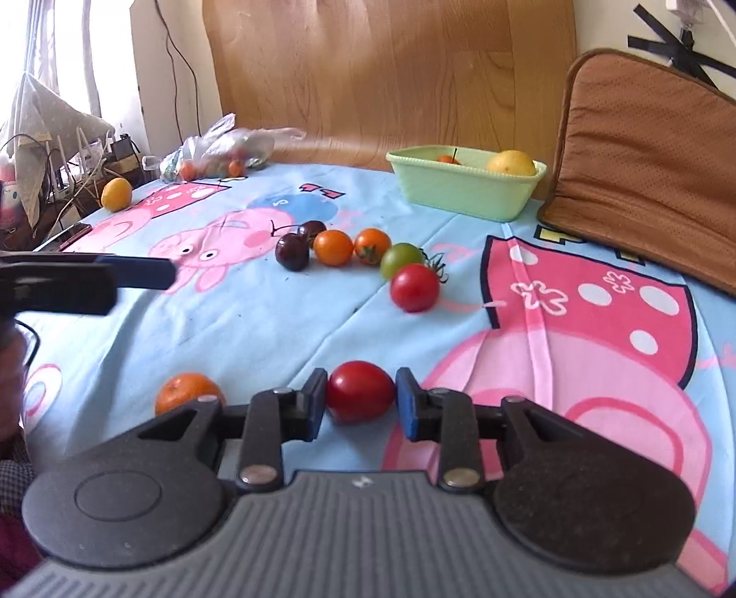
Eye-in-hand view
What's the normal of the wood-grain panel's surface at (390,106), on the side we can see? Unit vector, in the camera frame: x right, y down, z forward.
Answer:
x=-0.55, y=0.57, z=-0.62
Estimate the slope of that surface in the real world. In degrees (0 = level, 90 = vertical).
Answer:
87°
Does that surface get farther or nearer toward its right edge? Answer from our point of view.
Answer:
Nearer
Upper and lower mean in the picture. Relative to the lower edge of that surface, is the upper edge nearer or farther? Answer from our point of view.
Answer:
Nearer
